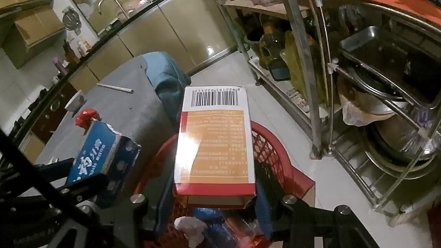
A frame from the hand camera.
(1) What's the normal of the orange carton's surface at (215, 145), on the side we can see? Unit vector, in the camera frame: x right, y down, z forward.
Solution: (-0.05, -0.55, -0.83)
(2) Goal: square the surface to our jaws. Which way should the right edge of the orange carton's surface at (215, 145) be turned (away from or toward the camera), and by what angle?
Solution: Turn it 5° away from the camera
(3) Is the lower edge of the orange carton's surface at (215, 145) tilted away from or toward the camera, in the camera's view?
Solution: Toward
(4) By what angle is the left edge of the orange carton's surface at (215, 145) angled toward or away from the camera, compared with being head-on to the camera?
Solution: 4° away
